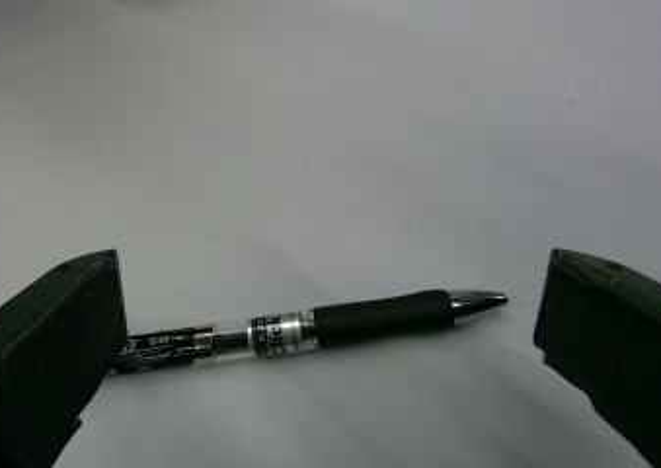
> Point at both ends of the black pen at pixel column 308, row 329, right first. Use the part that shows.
column 506, row 297 and column 113, row 359
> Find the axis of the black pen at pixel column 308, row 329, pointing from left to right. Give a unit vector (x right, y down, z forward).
x=0.98, y=-0.17, z=0.01
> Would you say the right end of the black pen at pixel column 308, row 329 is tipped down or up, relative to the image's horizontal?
up
